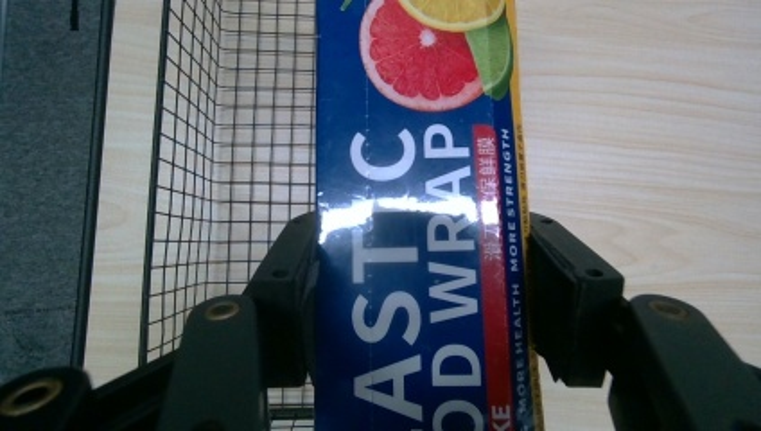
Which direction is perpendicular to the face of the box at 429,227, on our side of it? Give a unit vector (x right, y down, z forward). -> x=0.01, y=-0.15, z=-0.99
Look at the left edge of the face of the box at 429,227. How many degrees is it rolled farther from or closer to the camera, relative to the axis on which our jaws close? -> 1 degree closer to the camera
